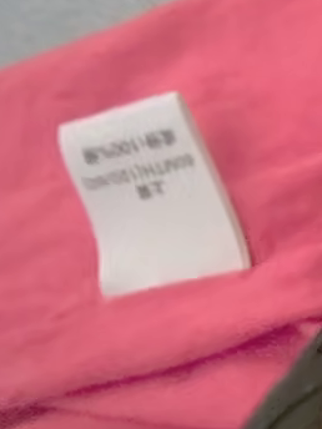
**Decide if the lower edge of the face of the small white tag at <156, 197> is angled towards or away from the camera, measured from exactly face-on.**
away

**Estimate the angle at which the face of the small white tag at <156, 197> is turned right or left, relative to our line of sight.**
left by 34°

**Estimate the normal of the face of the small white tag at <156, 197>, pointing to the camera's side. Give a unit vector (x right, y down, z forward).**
(-0.51, 0.40, -0.77)

